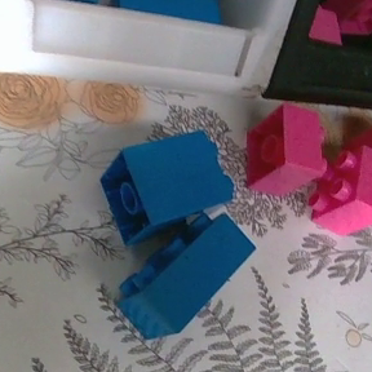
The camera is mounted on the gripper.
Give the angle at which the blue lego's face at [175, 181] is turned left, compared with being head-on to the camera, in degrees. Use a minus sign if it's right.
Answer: -25
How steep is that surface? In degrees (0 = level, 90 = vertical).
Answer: 1°
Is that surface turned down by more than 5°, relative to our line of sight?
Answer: no
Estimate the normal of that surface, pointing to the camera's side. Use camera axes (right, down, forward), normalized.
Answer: x=0.42, y=-0.36, z=-0.84
